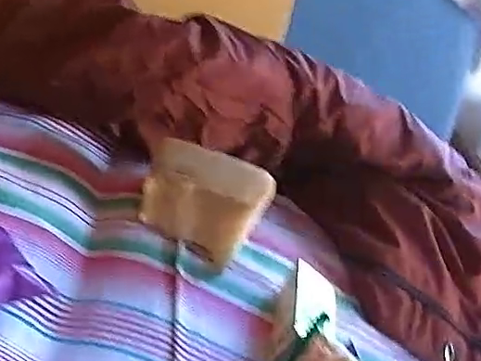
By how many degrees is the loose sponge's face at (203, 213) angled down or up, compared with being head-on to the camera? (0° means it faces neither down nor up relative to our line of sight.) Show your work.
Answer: Normal (right, down, forward): [0.00, 0.43, -0.90]
Result: 28 degrees down.
